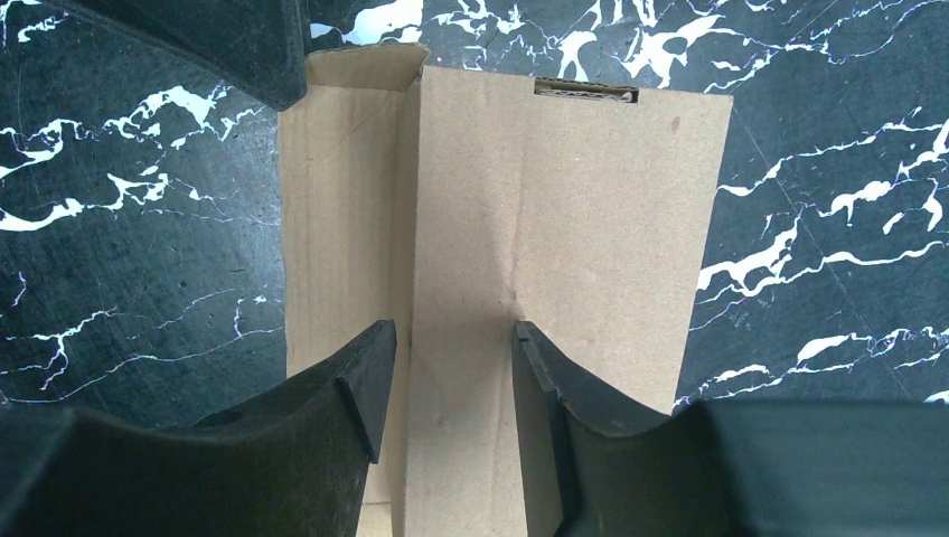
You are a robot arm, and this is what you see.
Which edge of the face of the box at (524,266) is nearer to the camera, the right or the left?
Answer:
left
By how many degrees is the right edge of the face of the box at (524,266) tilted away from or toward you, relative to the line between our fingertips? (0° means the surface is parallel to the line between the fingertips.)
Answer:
away by 5°
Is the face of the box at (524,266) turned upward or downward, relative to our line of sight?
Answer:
down
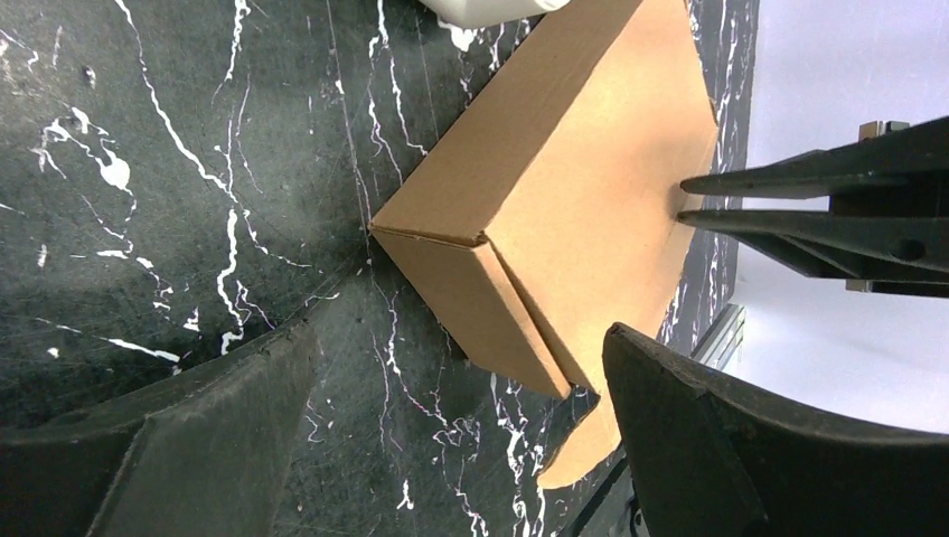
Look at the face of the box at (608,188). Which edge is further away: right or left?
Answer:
right
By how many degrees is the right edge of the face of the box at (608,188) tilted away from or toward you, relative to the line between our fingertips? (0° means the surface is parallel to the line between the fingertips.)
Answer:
away by 45°
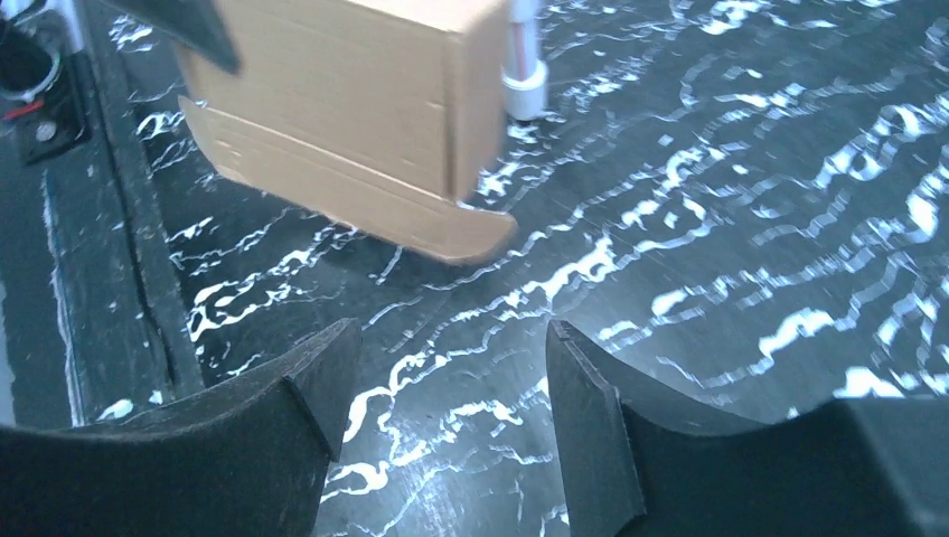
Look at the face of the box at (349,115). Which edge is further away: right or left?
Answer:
left
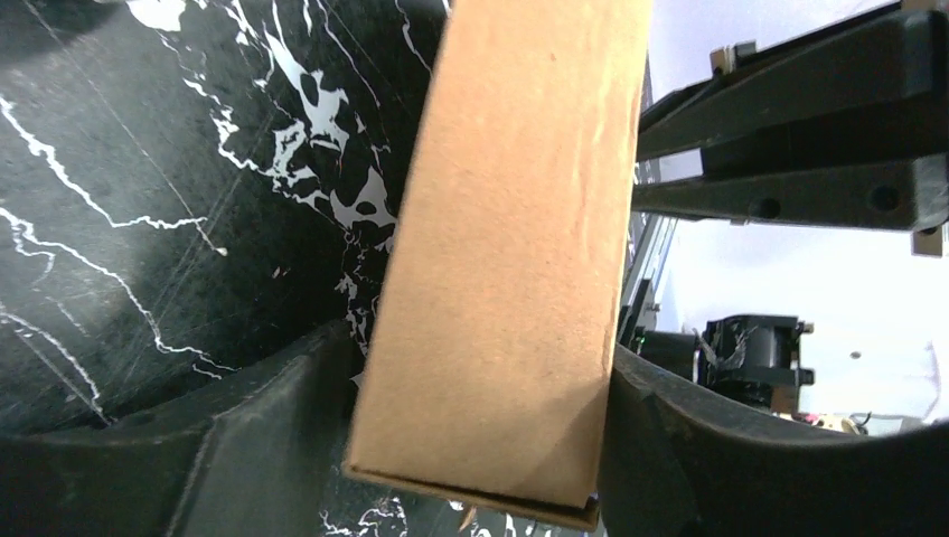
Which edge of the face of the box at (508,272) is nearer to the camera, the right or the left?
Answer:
left
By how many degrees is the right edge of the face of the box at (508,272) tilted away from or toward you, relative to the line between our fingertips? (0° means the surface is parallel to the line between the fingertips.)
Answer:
away by 4°
